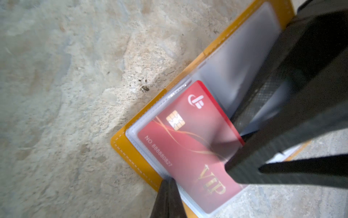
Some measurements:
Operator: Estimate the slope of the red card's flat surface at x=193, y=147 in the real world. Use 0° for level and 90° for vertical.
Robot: 20°
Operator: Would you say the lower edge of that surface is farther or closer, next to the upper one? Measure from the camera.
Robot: farther
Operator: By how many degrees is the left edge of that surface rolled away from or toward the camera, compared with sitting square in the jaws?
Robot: 1° away from the camera
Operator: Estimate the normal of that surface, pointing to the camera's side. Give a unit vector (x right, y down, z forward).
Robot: x=0.04, y=0.14, z=-0.99
